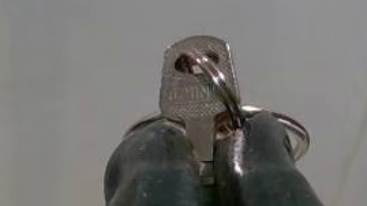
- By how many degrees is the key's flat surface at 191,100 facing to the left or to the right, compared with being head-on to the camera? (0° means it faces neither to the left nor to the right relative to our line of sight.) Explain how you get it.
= Normal (right, down, forward): [-0.18, -0.49, -0.85]
Result: Left by 11°
